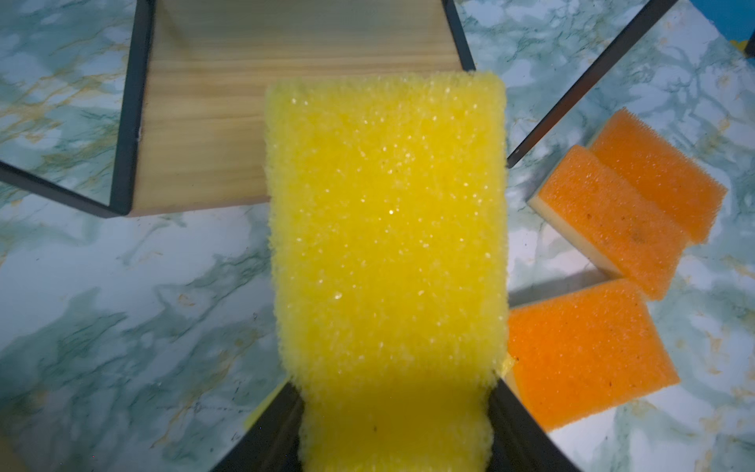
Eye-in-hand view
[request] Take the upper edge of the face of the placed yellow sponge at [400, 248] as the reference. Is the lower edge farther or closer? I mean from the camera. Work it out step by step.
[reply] Normal (right, down, forward): [-0.05, 0.10, -0.99]
Result: farther
